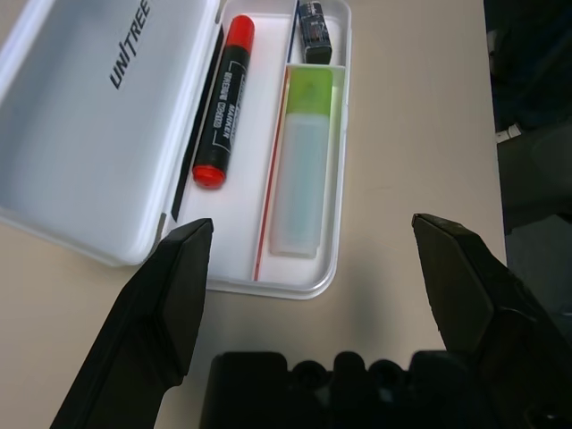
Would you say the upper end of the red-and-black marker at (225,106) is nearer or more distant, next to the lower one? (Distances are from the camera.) more distant
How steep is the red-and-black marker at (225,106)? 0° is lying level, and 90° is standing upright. 1 deg
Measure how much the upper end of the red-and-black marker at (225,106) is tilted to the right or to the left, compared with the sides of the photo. right by 13 deg
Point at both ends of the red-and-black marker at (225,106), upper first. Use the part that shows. (246,16) and (206,187)
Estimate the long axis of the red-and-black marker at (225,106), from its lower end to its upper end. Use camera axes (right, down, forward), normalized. [0.11, -0.91, 0.41]
